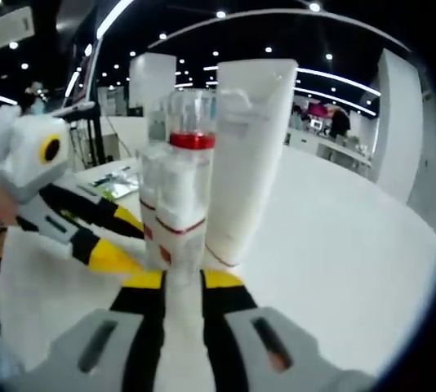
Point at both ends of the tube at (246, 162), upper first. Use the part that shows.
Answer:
(256, 52) and (218, 270)
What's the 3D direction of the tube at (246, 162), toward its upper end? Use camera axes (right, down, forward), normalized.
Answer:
x=0.14, y=-0.87, z=-0.47
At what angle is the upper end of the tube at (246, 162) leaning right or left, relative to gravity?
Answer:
Right by 1 degree
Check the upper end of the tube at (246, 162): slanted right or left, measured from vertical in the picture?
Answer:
Right
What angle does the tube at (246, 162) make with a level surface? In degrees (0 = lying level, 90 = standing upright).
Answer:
89 degrees
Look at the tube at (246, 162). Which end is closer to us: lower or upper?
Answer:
Upper
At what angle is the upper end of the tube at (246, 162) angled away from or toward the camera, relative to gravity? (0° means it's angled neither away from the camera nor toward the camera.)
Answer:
0 degrees
